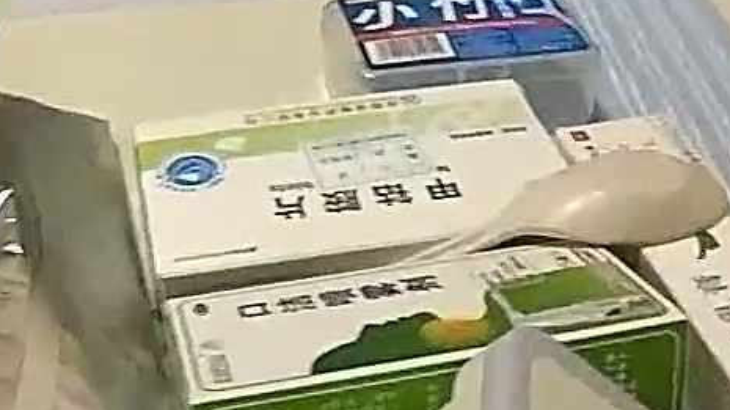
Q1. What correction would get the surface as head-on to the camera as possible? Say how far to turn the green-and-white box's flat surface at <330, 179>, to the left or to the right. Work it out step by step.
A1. Normal (right, down, forward): [0.02, -0.78, -0.63]
Result: 0°

